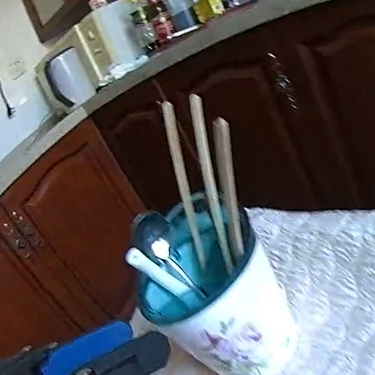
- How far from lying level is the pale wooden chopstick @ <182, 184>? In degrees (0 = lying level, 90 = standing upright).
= 68°
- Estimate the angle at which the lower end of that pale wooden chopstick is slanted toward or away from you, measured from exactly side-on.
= 4° away
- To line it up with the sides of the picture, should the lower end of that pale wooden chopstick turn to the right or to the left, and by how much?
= Turn it 13° left
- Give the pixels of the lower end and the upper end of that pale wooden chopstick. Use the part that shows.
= <204, 267> and <167, 100>
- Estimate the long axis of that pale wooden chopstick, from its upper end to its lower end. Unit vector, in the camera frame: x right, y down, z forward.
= [0.25, 0.96, 0.08]
